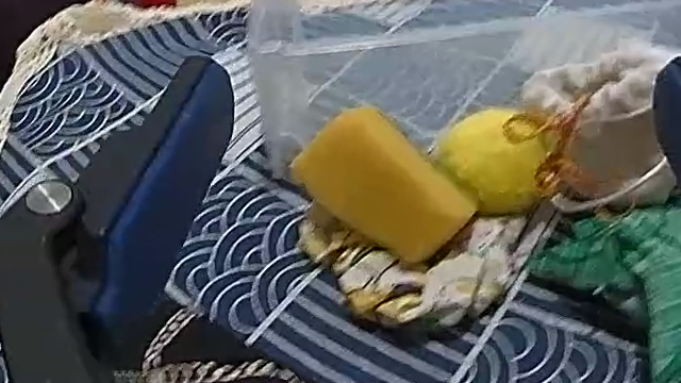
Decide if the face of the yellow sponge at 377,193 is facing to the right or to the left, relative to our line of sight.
Left
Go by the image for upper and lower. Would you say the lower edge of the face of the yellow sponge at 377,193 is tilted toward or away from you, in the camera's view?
Away
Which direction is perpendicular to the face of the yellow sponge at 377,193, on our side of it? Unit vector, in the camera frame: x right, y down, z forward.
[-0.43, 0.16, -0.89]
